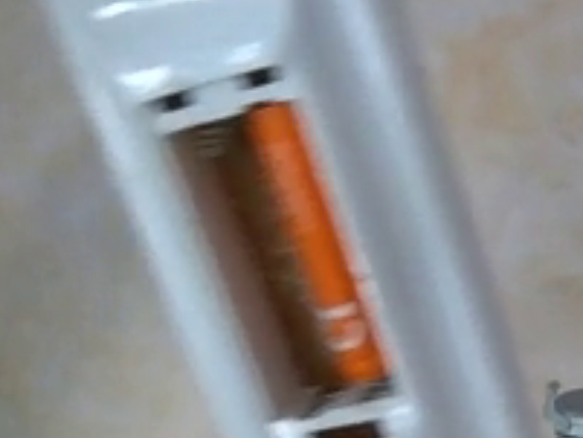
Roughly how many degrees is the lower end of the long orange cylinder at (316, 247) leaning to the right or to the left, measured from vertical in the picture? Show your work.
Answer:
Ends: lower (365, 385); upper (265, 103)
Result: 20° right
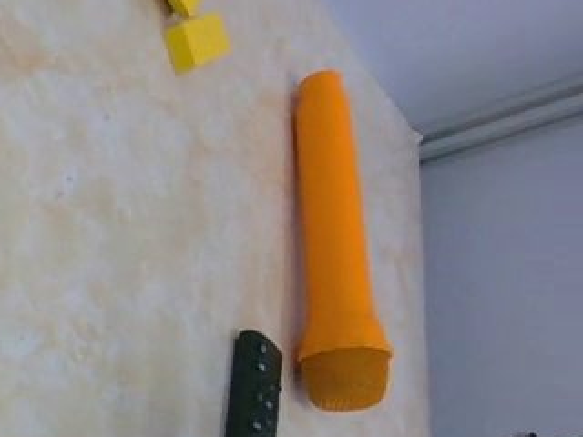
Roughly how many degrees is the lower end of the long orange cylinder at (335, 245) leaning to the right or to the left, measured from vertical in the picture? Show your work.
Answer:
Ends: lower (349, 409); upper (321, 72)
Result: 5° right
